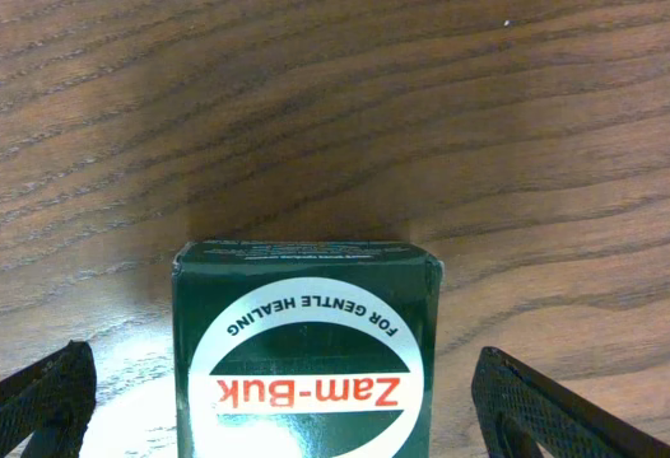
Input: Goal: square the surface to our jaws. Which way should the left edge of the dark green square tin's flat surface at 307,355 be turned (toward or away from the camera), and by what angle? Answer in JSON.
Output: {"turn": "away", "degrees": 2}
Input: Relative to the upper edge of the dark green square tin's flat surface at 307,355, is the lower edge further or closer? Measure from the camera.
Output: Further
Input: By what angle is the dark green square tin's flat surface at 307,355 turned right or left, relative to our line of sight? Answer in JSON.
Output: {"direction": "right", "degrees": 5}
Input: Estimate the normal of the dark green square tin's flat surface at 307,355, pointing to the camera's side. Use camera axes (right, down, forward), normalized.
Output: (0.15, 0.14, -0.98)
